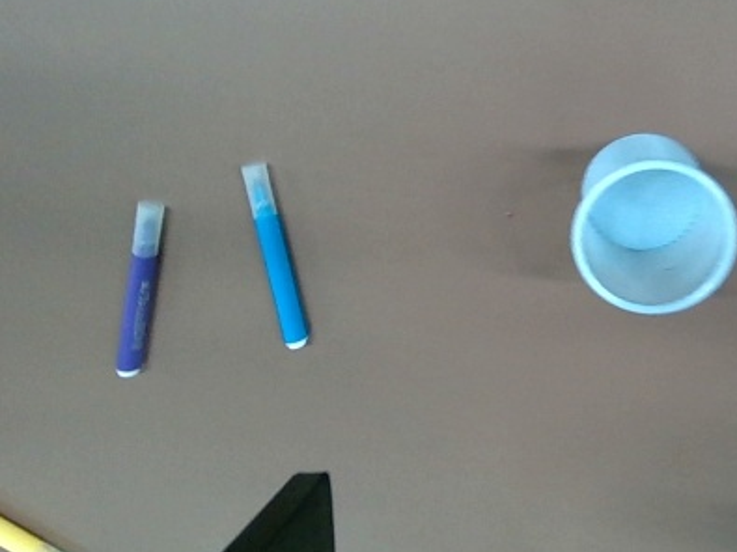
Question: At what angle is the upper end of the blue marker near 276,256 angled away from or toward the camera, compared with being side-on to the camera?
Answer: 13 deg toward the camera

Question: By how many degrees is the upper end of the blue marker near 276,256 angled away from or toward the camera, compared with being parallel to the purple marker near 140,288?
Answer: 10 deg away from the camera

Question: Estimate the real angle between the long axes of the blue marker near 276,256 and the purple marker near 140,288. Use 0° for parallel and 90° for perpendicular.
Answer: 24 deg

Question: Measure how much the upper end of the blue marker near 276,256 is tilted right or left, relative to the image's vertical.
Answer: 14 deg left

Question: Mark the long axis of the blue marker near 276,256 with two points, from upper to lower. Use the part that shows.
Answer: 253,163 and 298,348

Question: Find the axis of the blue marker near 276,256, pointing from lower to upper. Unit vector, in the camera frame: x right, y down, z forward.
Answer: (-0.20, -0.94, -0.27)

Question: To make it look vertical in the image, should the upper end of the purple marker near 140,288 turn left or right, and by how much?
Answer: turn it 7 deg left

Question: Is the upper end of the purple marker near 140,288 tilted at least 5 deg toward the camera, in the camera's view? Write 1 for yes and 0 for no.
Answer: 1

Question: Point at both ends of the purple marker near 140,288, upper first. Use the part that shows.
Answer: 151,201 and 129,377

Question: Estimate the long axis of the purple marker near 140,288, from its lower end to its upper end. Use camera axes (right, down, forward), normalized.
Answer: (0.19, -0.90, -0.40)

